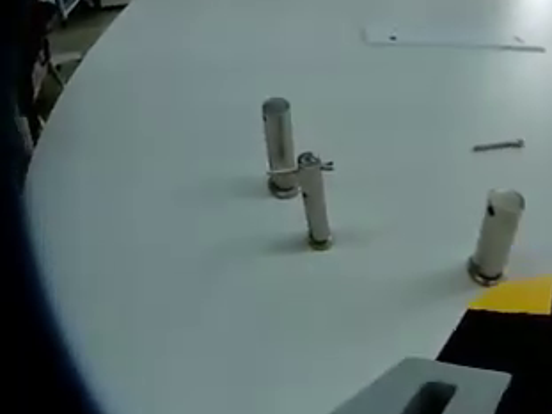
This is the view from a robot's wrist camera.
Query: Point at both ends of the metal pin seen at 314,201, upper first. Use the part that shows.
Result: 308,151 and 323,249
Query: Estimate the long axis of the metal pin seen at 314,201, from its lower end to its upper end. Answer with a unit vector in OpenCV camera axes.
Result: (-0.17, -0.70, -0.70)
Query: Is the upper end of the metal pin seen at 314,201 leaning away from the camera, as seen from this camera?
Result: No.
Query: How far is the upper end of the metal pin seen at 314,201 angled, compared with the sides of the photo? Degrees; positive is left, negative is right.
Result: 9
